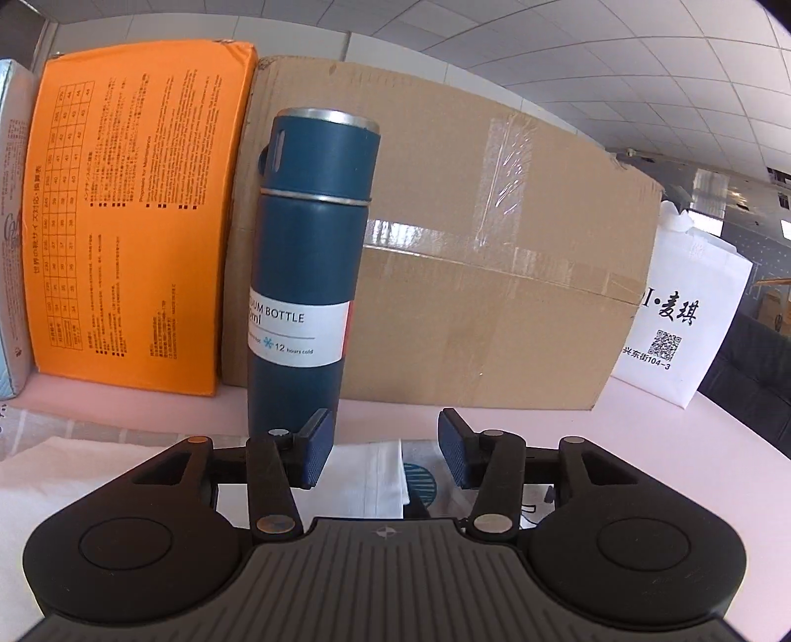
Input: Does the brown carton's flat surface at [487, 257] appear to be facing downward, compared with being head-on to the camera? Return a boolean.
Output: True
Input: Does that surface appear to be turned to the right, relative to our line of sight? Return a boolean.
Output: True
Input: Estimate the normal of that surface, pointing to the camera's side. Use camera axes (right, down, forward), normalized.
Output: (0.20, 0.35, -0.91)
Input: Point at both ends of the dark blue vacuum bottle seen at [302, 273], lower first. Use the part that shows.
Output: [289, 440] and [327, 109]
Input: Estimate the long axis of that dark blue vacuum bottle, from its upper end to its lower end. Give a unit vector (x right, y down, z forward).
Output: (-0.18, 0.92, 0.33)
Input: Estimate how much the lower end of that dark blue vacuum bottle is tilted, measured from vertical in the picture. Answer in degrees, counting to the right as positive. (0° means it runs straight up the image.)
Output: -7
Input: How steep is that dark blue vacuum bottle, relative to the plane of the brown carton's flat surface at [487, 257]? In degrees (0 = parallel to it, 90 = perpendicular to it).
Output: 1°
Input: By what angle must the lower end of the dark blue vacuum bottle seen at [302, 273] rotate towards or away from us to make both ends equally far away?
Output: Turn it towards us by 18°
